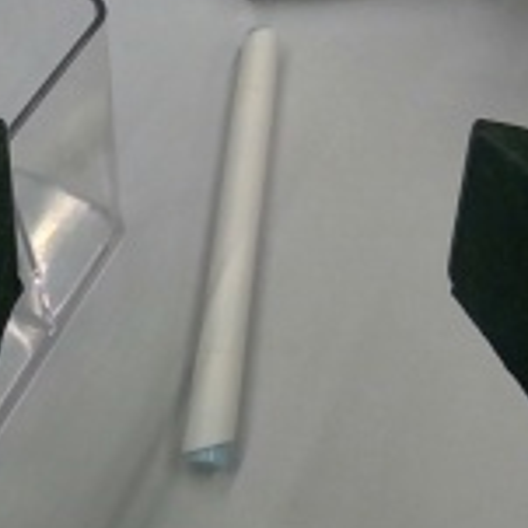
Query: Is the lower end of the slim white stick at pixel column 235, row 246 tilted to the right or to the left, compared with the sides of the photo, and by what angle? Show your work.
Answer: Ends: lower column 205, row 466; upper column 264, row 29
Result: Left by 8 deg
